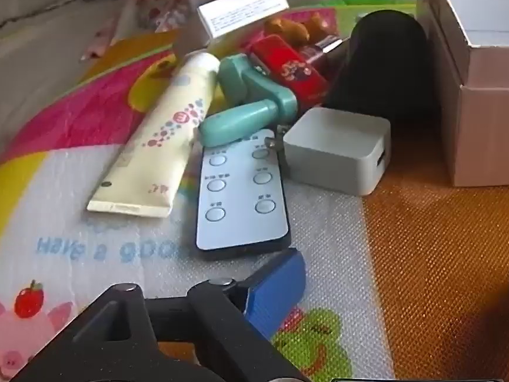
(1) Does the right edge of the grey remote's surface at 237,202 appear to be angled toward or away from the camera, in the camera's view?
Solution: toward
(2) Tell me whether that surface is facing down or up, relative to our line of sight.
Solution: up
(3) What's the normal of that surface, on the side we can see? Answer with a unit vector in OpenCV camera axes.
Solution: (-0.19, -0.75, -0.63)
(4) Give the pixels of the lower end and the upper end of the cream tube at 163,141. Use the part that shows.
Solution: 123,230 and 211,54
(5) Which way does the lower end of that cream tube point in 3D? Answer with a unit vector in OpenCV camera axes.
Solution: (-0.21, 0.76, -0.61)
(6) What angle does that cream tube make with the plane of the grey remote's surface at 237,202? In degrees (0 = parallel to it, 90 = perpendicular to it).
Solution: 8°
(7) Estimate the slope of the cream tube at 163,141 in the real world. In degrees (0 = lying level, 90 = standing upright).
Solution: 8°
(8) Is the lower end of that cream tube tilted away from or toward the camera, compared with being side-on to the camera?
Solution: toward
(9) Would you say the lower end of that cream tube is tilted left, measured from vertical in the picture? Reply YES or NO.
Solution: YES
